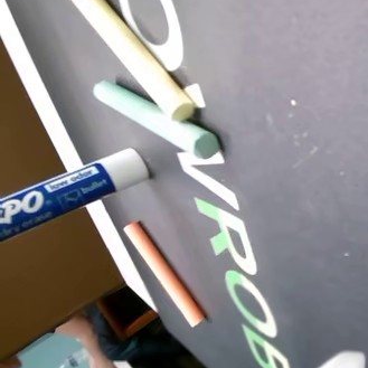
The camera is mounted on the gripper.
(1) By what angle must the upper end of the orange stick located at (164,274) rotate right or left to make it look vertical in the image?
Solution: turn it 35° right
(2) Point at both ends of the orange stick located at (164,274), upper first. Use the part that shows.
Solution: (129,224) and (198,323)
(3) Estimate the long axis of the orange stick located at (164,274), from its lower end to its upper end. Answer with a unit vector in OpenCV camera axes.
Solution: (-0.53, -0.81, 0.25)
